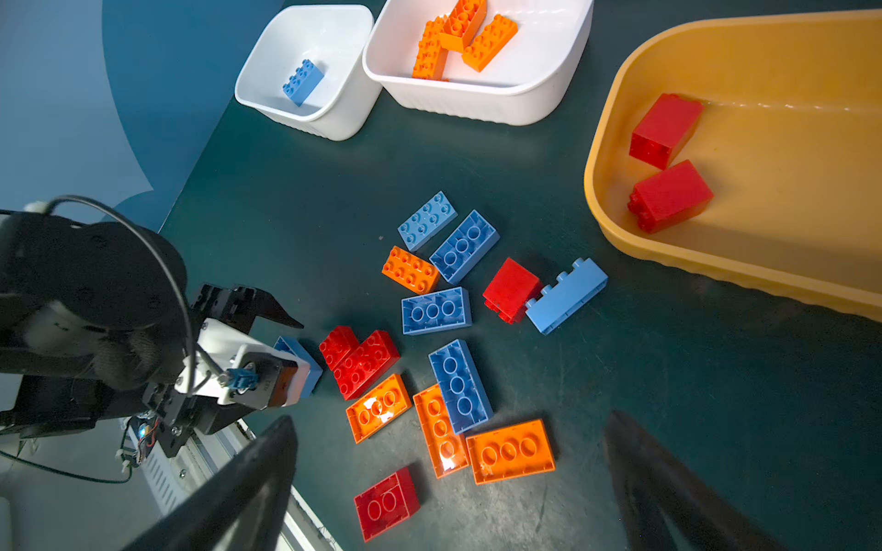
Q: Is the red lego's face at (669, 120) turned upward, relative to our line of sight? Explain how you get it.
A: Normal (right, down, forward): (-0.34, -0.25, -0.91)
Result: Yes
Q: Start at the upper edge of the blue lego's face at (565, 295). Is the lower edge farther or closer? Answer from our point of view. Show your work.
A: Normal (right, down, forward): (-0.40, -0.30, -0.87)
Result: Closer
